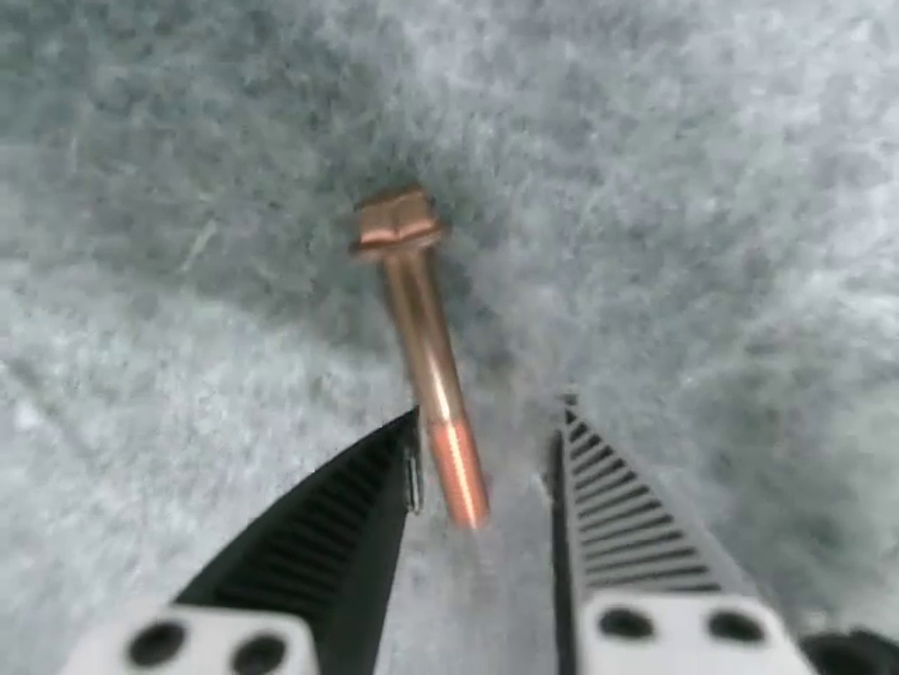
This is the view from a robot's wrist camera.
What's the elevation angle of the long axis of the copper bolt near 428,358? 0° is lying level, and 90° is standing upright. 1°
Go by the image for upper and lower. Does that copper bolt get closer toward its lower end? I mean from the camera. No
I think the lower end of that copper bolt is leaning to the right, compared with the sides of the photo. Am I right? Yes
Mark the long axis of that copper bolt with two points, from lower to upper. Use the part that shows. 475,527 and 382,192
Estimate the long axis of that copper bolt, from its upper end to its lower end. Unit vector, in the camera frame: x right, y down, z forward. x=0.25, y=0.93, z=0.27
